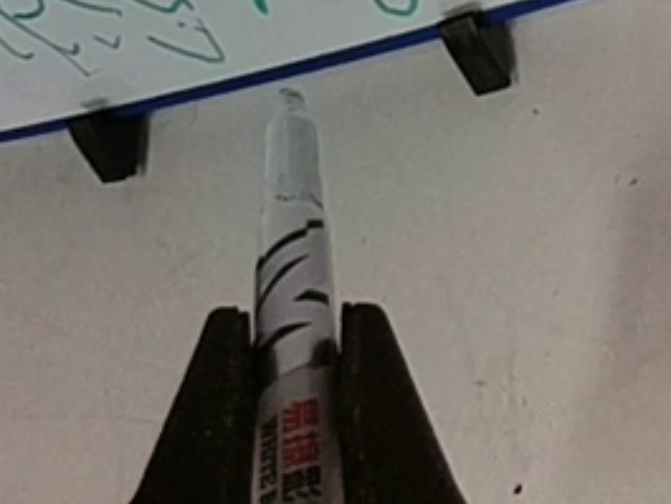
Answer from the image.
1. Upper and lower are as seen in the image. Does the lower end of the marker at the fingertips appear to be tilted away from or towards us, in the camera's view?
towards
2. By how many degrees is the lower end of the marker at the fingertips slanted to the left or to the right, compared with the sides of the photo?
right by 1 degree
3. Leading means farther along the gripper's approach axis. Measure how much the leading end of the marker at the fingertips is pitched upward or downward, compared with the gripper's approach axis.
down by 11 degrees
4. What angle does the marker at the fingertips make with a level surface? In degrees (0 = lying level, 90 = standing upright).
33 degrees
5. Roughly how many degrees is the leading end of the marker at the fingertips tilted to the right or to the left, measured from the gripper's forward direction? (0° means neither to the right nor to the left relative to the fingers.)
left by 1 degree
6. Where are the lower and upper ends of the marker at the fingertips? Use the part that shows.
299,503 and 291,89
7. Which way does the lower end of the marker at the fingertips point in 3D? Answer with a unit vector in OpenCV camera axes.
[0.05, 0.62, -0.78]
